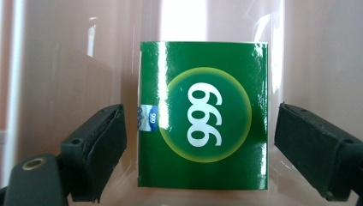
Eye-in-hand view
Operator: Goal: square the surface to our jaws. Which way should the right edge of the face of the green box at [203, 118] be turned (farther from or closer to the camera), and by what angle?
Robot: Turn it 2° farther from the camera.
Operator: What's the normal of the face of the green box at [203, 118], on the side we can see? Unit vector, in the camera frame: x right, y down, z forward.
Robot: (-0.04, -0.02, -1.00)
